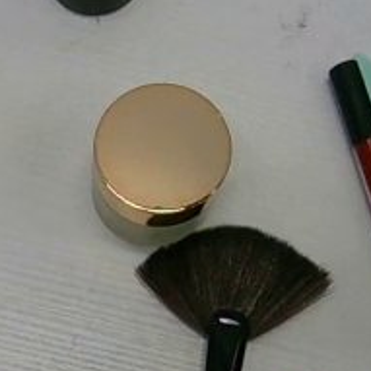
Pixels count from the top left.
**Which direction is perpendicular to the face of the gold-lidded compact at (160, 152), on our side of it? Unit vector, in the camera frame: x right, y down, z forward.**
[0.12, -0.33, -0.94]

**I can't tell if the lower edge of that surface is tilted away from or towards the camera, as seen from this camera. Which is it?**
towards the camera

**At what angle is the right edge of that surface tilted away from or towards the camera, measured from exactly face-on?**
5 degrees away from the camera

